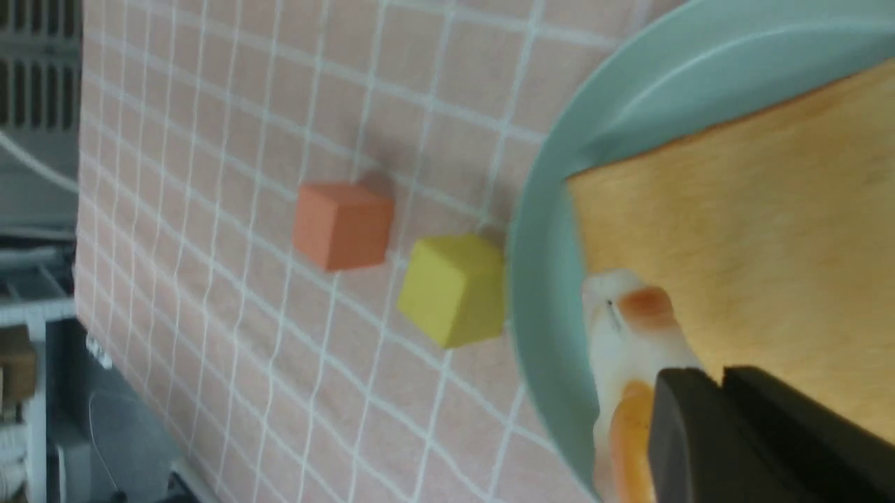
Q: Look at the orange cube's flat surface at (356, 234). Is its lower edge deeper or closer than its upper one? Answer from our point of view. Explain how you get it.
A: Normal (right, down, forward): x=0.64, y=0.41, z=-0.65
Result: Deeper
